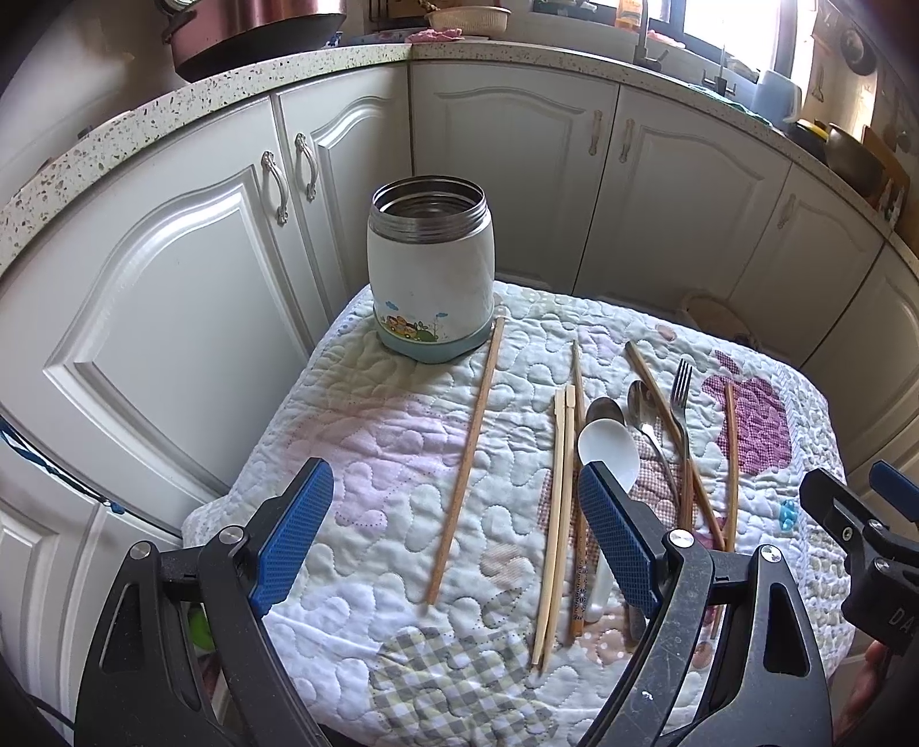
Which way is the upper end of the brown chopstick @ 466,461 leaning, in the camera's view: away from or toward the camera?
Away from the camera.
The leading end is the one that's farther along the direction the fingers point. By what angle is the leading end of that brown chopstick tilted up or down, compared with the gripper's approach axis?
Up by 38°.
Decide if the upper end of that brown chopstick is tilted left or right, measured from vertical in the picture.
Right.
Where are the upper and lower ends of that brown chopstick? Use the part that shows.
501,316 and 428,603
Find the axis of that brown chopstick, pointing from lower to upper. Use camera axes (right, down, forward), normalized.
[0.23, -0.78, 0.59]
